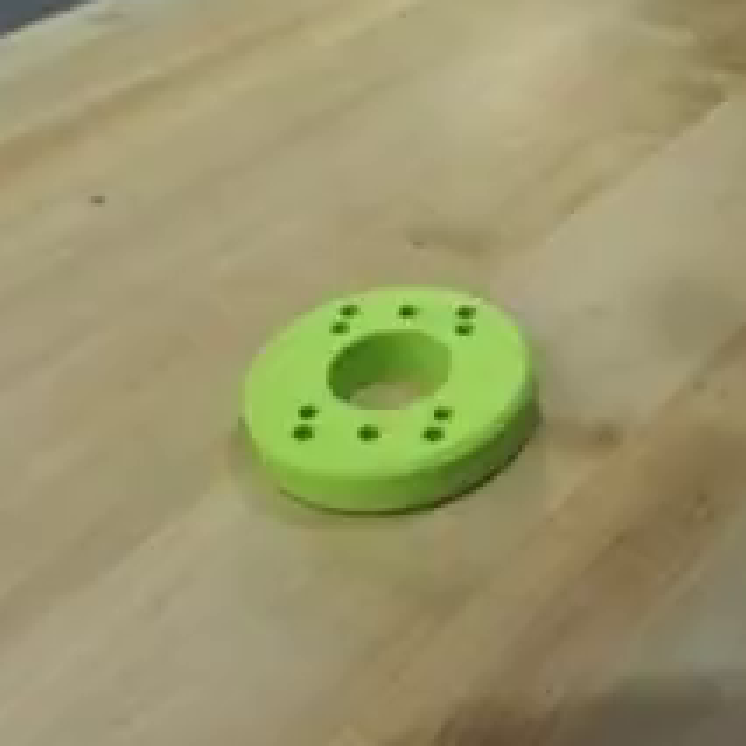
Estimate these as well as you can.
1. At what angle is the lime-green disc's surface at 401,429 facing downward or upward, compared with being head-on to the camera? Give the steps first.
Normal (right, down, forward): x=-0.16, y=-0.75, z=-0.65
Result: 47 degrees upward.
